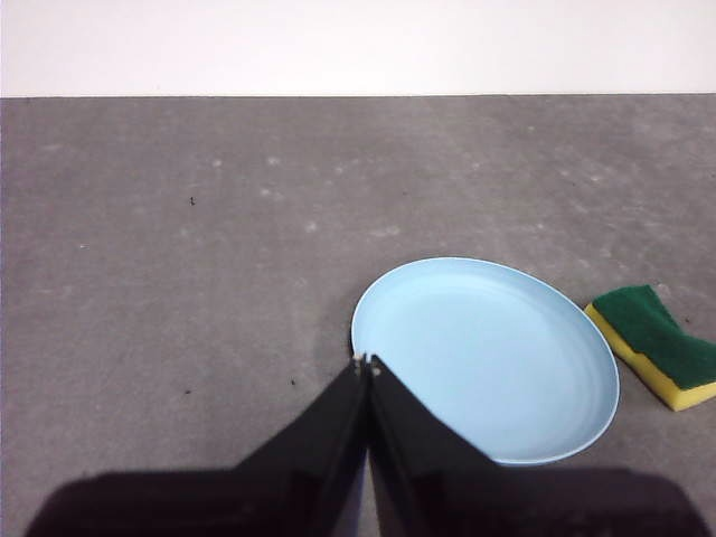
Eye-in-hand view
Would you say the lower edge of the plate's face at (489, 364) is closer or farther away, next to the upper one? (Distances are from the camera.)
Closer.

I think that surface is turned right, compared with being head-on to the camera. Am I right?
Yes.

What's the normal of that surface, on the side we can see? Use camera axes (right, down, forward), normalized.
(0.07, -0.75, -0.65)

